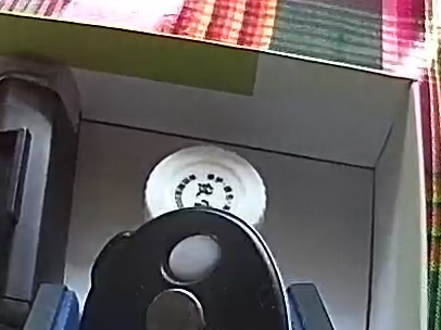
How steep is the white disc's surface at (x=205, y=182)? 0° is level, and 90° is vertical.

1 deg

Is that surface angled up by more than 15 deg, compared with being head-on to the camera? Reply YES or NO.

YES

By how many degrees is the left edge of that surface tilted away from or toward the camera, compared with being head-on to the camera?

Toward the camera by 3 deg

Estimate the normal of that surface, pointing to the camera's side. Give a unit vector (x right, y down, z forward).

[0.05, -0.59, -0.81]

